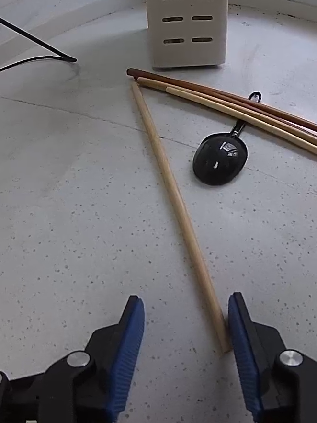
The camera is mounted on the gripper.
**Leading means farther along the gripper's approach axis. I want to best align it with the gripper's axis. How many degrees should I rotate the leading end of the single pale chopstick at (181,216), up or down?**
turn it down by 40 deg

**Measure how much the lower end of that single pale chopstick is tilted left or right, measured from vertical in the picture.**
right by 20 deg

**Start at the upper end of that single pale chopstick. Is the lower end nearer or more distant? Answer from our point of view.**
nearer

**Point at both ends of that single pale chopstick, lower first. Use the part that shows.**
(229,351) and (134,81)

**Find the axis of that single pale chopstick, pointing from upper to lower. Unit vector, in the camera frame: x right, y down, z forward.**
[0.22, 0.75, -0.63]

